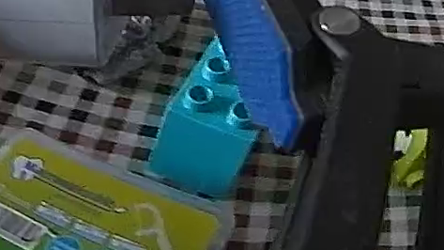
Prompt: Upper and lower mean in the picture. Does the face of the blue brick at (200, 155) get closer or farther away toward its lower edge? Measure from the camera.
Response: farther away

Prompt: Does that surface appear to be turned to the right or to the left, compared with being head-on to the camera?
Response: left

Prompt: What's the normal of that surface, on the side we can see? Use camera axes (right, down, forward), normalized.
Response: (-0.35, 0.66, -0.67)

